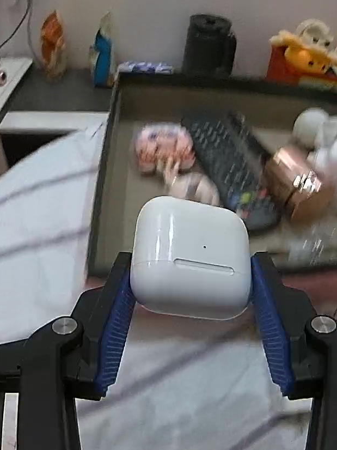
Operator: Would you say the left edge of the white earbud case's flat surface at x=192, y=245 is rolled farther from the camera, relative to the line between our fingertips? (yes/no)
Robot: no
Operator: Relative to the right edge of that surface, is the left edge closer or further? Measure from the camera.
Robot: closer
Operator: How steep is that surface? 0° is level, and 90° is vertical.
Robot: 5 degrees
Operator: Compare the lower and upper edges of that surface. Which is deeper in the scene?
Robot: the upper edge
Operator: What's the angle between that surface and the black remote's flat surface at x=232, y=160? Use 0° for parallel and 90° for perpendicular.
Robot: 6 degrees
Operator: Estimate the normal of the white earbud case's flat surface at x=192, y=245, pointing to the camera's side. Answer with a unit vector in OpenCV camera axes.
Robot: (0.17, -0.61, -0.78)
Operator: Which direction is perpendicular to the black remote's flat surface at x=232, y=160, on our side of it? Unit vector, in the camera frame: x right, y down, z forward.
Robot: (0.09, -0.58, -0.81)
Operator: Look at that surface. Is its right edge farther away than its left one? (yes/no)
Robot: yes
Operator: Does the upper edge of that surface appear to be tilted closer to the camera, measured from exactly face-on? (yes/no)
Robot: no
